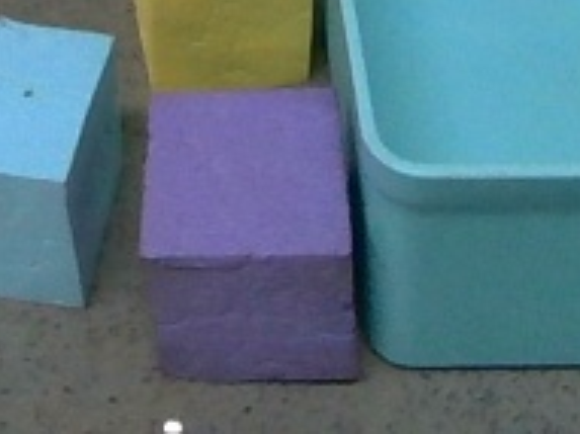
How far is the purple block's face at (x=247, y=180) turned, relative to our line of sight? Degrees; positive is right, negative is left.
-5
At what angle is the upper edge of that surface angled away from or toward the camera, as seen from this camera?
41 deg away.
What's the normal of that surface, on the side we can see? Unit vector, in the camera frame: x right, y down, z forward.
(-0.04, -0.63, -0.77)
